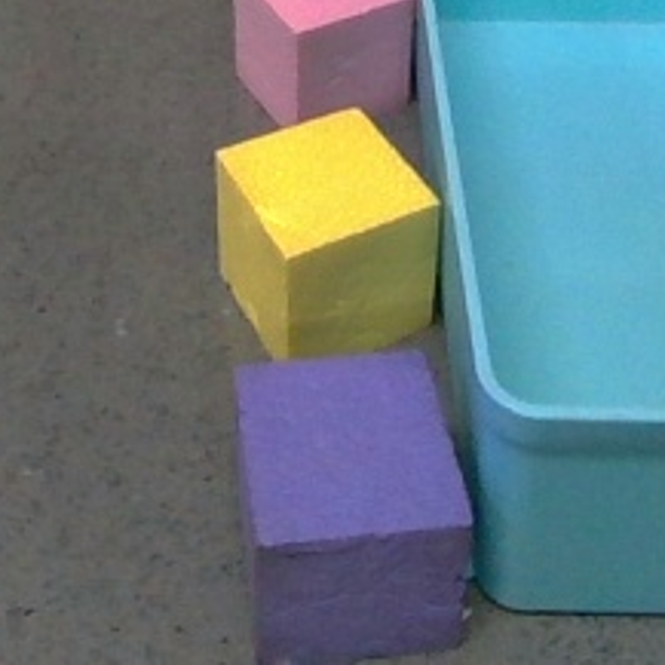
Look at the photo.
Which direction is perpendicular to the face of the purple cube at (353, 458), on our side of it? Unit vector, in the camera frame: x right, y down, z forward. x=0.04, y=-0.66, z=-0.75
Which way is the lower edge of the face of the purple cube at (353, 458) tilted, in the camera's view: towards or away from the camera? towards the camera
